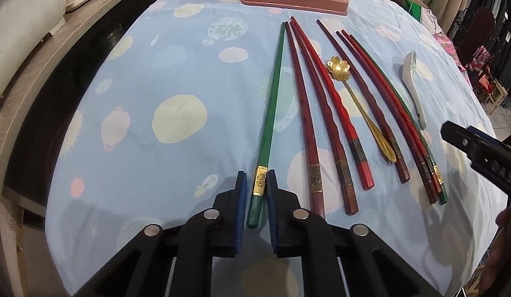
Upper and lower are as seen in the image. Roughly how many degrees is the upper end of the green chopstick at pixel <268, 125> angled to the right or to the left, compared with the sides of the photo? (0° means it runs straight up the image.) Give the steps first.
Ends: upper <283, 22>; lower <252, 228>
Result: 9 deg right.
